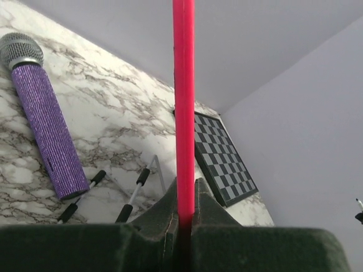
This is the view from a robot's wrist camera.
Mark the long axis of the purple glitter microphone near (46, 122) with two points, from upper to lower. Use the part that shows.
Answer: (10, 33) and (76, 196)
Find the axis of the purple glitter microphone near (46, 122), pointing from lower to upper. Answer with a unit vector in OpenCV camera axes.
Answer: (-0.42, -0.88, 0.22)
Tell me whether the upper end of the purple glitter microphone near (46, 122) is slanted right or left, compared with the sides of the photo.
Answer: left
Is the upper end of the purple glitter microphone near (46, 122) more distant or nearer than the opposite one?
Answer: more distant
